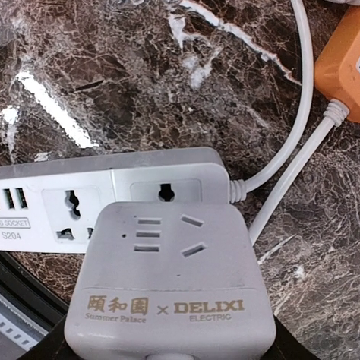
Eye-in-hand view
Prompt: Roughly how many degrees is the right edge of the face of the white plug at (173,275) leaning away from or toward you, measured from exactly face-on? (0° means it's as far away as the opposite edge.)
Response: away by 1 degree

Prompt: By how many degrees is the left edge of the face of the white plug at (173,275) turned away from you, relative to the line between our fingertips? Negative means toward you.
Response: -1

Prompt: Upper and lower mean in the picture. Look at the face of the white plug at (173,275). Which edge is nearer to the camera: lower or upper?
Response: lower

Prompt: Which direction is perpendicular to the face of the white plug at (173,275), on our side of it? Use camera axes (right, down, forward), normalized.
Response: [0.02, -0.86, -0.52]

